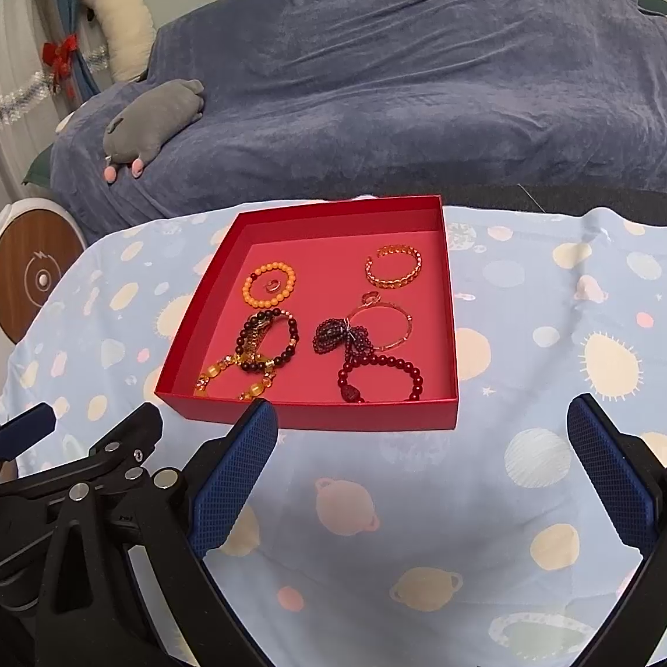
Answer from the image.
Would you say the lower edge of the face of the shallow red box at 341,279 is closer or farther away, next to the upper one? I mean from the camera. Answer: Closer.
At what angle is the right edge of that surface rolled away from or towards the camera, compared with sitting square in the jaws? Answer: Towards by 2°.
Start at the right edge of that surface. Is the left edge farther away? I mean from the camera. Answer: Yes.
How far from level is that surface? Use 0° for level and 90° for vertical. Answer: 1°.
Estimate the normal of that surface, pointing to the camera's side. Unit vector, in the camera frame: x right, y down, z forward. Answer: (-0.23, -0.60, -0.77)
